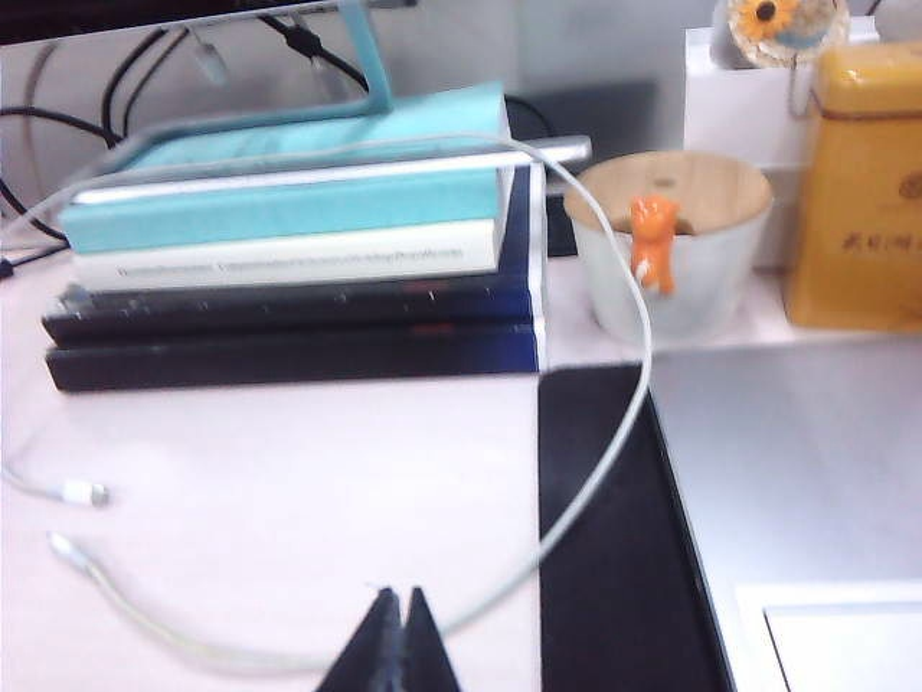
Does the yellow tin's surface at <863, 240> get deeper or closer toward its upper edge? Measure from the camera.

Closer

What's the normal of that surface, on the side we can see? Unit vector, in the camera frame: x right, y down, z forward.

[-0.32, 0.55, -0.77]

